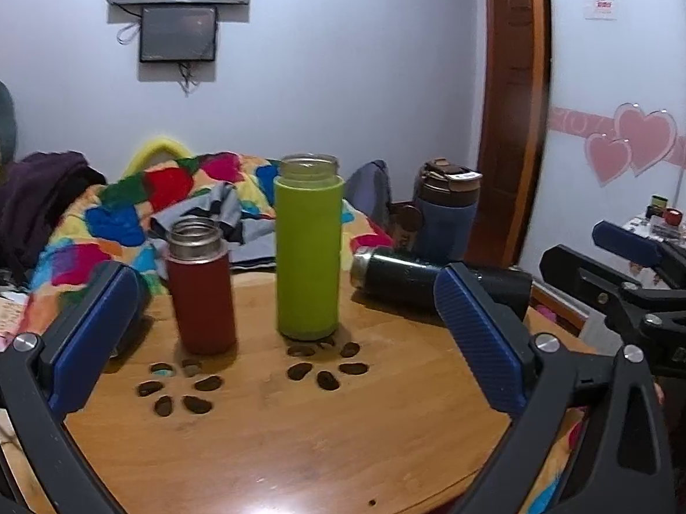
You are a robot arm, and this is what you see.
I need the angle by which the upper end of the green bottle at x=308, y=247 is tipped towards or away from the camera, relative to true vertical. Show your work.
Ends: upper x=307, y=154; lower x=307, y=340
Axis, lower to upper (right, down, forward): (0.03, -0.90, -0.44)
Up: (0.06, -0.89, -0.45)
Result: 1 degree away from the camera.

